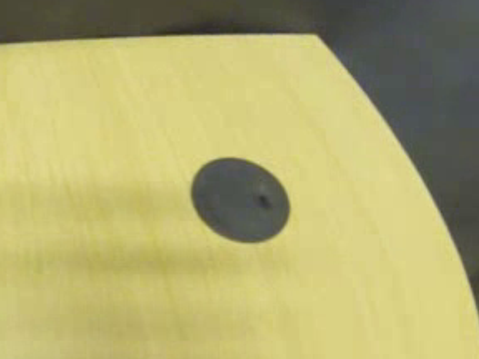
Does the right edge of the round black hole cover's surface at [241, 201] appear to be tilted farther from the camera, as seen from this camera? yes
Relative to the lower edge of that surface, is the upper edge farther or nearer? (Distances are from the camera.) farther
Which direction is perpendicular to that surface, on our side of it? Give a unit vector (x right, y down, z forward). (0.32, -0.63, -0.70)
